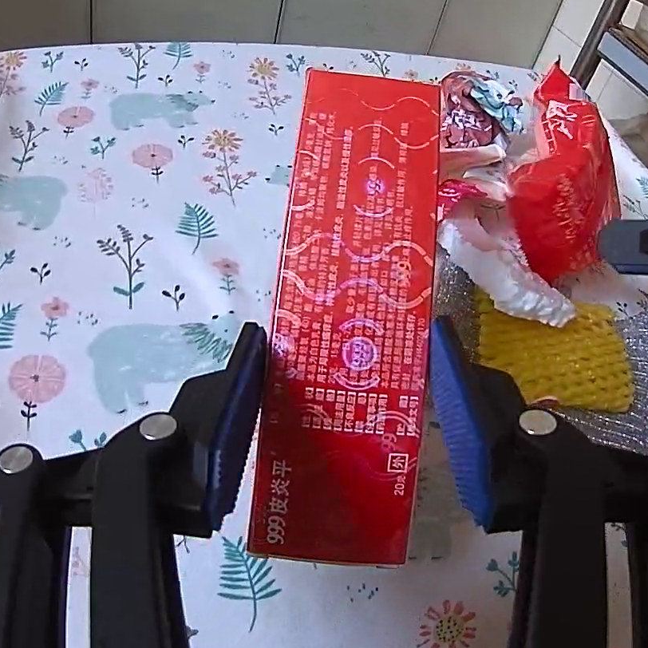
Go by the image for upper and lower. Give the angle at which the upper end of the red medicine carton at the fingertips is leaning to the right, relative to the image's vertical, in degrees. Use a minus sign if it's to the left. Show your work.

Ends: upper (x=373, y=73); lower (x=329, y=562)
Result: 5

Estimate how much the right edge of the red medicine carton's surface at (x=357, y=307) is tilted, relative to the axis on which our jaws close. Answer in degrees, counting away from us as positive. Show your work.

Normal (right, down, forward): x=-0.01, y=-0.08, z=-1.00
Line between the fingertips: x=1.00, y=0.01, z=-0.04
Result: 2

